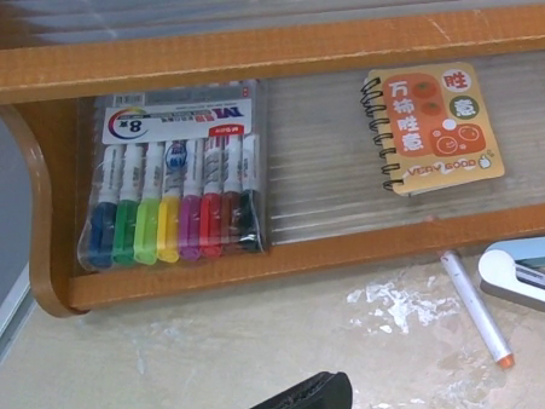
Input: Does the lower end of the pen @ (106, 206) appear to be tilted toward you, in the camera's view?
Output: yes
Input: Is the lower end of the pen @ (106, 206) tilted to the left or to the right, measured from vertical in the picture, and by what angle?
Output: left by 9°
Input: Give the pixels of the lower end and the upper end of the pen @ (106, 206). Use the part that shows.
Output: (96, 268) and (116, 144)
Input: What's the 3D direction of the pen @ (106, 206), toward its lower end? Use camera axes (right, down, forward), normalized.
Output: (-0.04, 0.83, -0.55)
